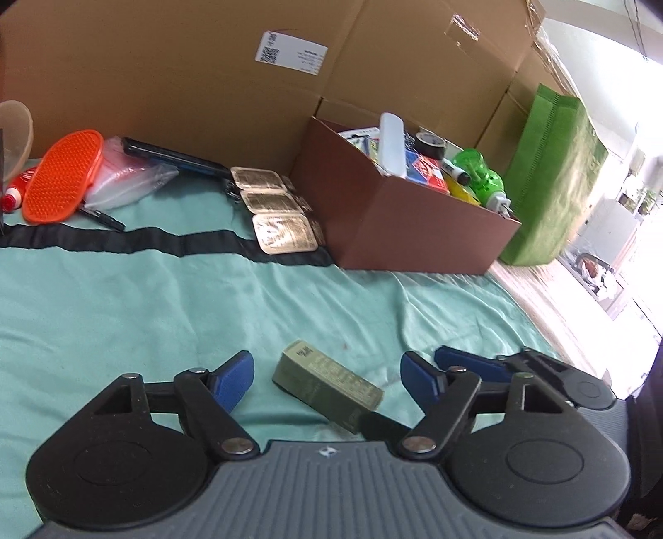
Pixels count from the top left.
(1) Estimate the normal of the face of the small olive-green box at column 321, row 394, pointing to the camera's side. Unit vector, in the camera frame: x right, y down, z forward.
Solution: [-0.45, 0.32, -0.83]
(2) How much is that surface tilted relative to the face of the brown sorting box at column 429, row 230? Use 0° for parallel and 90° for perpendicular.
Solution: 54°.
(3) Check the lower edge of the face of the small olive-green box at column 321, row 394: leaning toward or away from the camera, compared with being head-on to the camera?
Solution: Away.
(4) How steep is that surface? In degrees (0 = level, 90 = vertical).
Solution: 88°.
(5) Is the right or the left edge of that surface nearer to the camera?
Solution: Right.
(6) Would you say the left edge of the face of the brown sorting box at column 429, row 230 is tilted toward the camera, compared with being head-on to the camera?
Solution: Yes.
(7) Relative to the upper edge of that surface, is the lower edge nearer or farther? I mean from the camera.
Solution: Farther.
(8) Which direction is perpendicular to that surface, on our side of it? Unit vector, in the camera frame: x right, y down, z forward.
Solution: [0.37, 0.67, -0.64]
